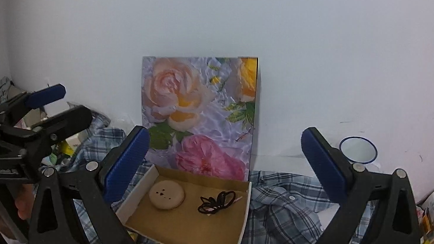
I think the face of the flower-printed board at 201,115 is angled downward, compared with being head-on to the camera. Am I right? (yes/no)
Yes.

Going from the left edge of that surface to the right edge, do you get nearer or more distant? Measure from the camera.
Nearer.

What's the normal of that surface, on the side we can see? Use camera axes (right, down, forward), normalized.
x=-0.32, y=0.23, z=-0.92

